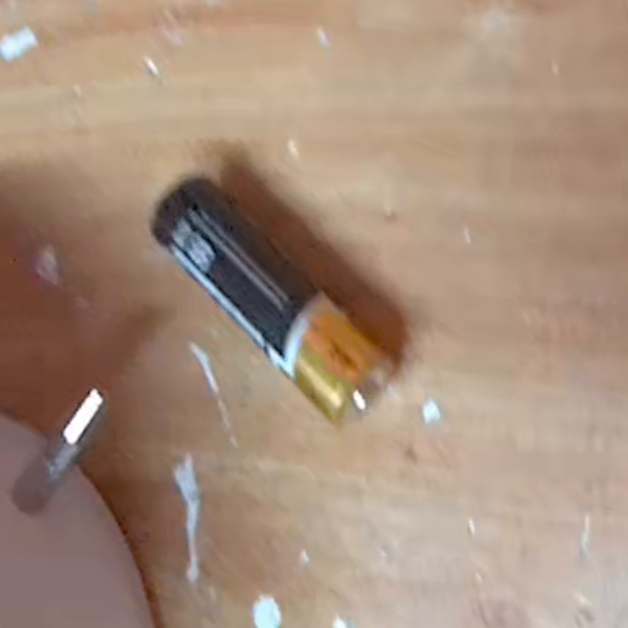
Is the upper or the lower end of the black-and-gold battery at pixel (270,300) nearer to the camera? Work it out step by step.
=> Ends: upper (166,194); lower (370,402)
Axis, lower to upper (right, down, forward): x=-0.66, y=-0.63, z=0.41
Result: lower
